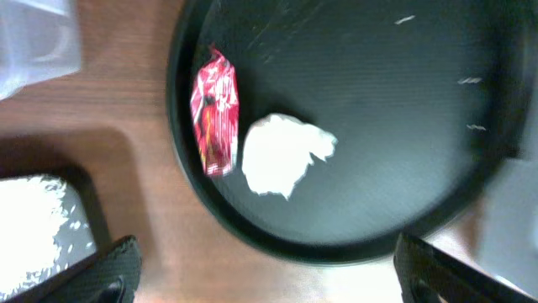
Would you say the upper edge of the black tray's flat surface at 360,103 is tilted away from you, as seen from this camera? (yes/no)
no
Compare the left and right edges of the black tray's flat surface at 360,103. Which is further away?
right
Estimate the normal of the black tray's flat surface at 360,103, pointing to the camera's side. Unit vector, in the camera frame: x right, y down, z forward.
x=0.13, y=0.33, z=-0.94
